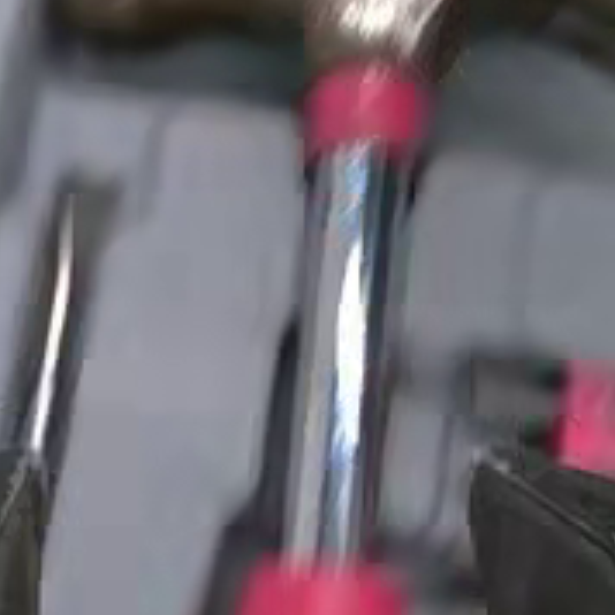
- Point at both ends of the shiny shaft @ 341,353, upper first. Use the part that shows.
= 356,142 and 326,564
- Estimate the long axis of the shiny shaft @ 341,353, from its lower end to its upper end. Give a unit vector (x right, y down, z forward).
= x=0.07, y=-0.97, z=0.25
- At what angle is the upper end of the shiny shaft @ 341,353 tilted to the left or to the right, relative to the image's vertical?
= Right by 4 degrees
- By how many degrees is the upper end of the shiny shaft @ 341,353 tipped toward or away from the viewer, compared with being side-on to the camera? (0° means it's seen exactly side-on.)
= Away by 13 degrees
